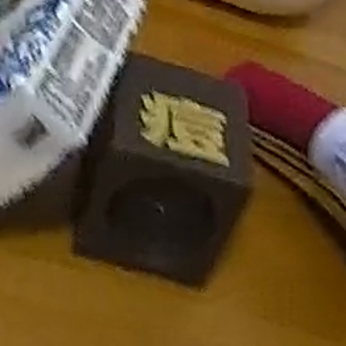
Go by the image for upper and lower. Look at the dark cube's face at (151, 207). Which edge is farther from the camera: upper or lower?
The lower edge.

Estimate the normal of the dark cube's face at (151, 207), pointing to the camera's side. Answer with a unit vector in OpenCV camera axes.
(0.04, 0.61, -0.79)

